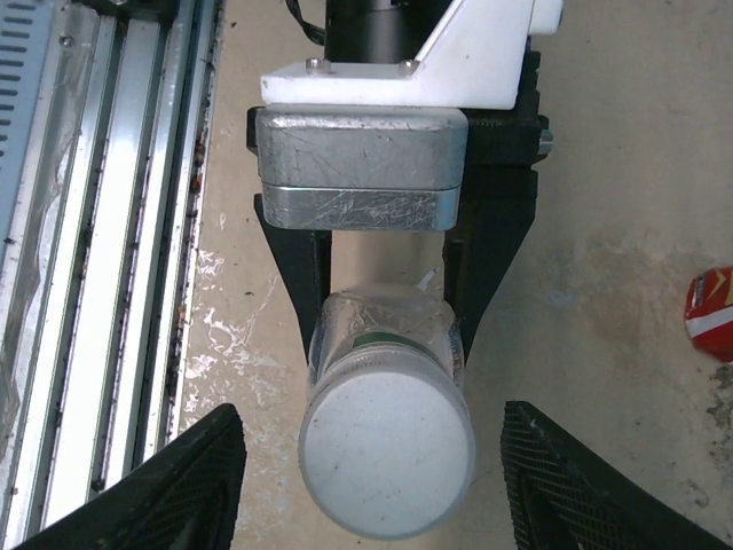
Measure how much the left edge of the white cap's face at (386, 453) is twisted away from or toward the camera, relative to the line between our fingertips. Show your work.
Normal (right, down, forward): x=-0.03, y=0.03, z=-1.00
Line between the fingertips: x=1.00, y=-0.01, z=-0.02
Result: 0°
